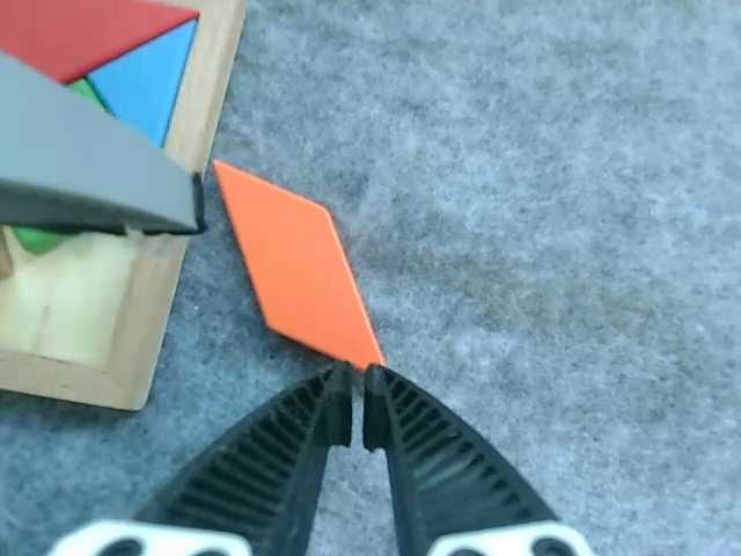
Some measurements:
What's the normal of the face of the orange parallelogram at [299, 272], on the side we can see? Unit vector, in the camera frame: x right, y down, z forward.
(0.05, -0.13, -0.99)

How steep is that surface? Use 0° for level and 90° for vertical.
4 deg

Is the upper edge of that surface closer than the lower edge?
no

